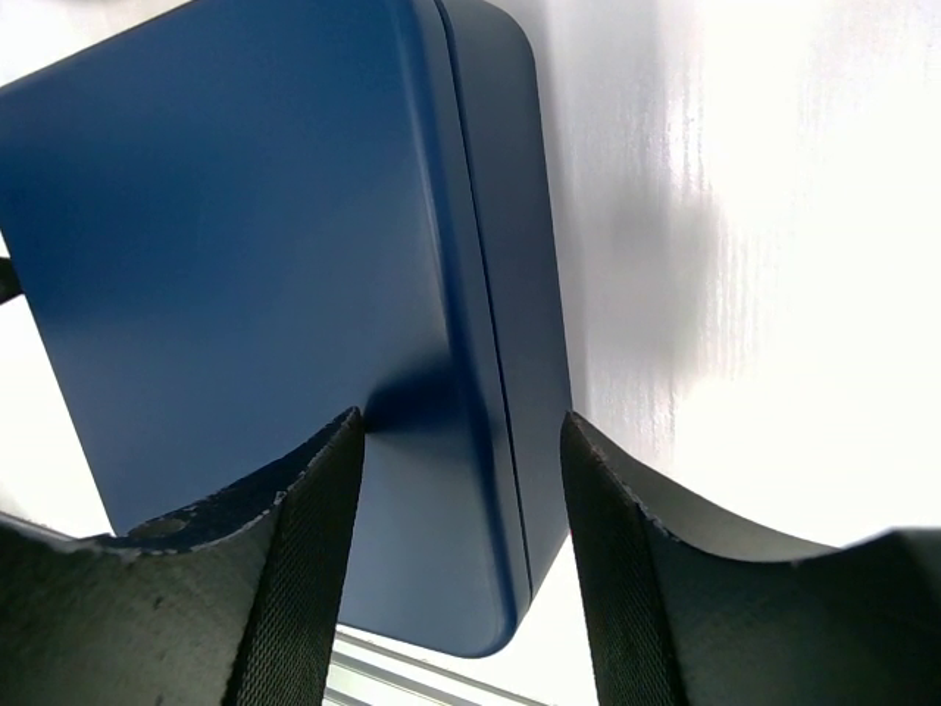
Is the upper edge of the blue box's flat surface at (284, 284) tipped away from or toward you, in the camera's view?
toward
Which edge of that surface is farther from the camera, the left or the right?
left
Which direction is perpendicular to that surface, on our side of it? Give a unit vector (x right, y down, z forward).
(-0.44, 0.32, -0.84)
